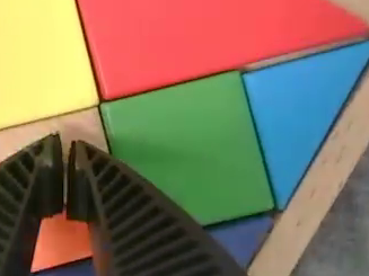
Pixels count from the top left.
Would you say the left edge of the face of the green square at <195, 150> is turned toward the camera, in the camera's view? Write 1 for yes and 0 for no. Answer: 1
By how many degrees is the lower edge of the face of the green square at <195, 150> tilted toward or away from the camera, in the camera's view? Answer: 7° away.
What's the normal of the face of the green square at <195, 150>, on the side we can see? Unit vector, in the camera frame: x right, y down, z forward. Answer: (0.15, 0.10, -0.98)
